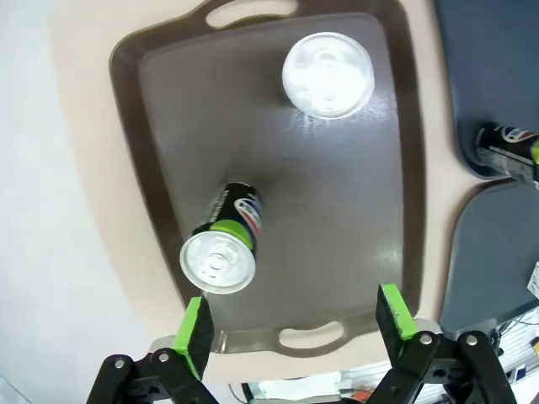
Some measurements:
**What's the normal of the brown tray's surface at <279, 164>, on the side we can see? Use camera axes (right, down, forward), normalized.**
x=0.00, y=0.35, z=-0.94

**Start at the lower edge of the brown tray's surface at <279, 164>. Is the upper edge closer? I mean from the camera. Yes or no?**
Yes

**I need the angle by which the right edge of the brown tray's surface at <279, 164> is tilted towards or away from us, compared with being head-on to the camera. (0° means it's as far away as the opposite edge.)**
Away by 2 deg

